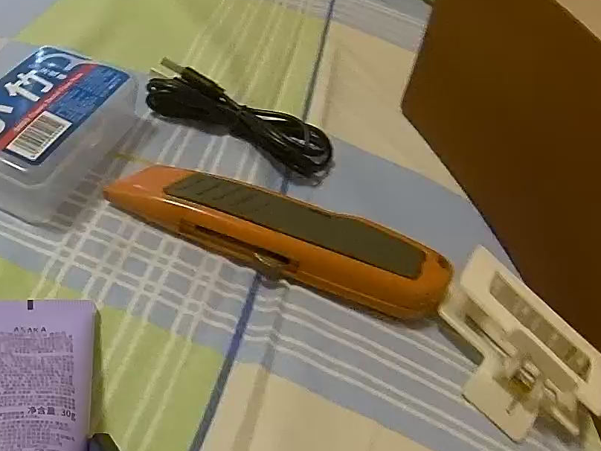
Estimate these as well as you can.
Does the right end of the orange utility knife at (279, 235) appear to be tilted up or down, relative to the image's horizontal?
Down
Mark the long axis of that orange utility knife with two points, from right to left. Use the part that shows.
(445, 300) and (107, 181)
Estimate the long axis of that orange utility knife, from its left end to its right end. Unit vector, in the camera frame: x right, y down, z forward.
(0.95, 0.31, 0.02)
